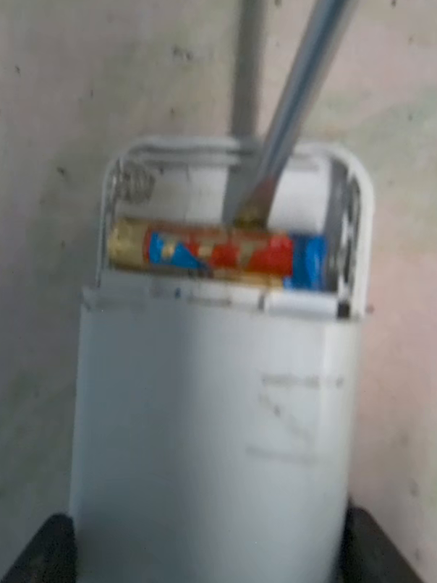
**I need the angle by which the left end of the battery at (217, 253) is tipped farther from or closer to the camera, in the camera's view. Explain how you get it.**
Ends: left (107, 240); right (327, 267)
Axis, right to left (right, down, forward): x=-0.95, y=-0.13, z=0.27
Result: 17 degrees farther

